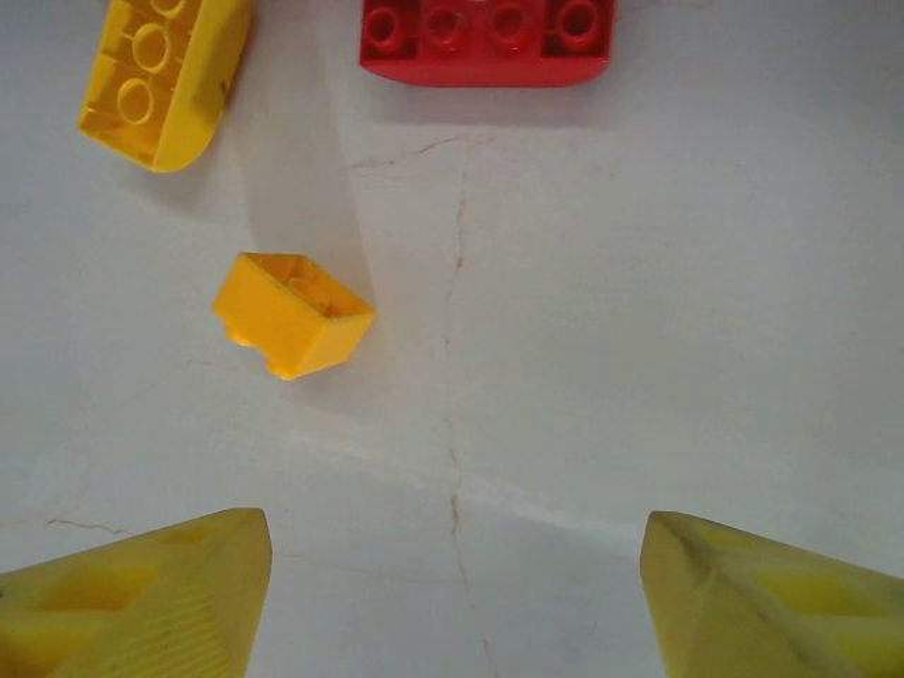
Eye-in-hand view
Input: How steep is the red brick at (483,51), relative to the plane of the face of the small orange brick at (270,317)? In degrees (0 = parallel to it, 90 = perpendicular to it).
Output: 1 degree
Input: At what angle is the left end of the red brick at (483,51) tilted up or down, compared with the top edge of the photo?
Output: down by 1 degree
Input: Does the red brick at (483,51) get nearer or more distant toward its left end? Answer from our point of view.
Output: more distant
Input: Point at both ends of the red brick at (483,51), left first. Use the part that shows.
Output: (358,54) and (612,49)
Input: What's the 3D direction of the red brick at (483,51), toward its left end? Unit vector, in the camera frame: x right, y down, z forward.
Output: [-0.95, -0.13, 0.28]
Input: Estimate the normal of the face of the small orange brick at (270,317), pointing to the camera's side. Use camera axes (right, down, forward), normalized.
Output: [-0.28, 0.17, -0.95]
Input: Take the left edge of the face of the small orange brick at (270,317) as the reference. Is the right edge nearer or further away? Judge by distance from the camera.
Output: nearer
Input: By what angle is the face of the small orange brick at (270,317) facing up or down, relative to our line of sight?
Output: down by 9 degrees
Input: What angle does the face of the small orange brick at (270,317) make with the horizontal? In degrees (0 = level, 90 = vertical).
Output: 3 degrees
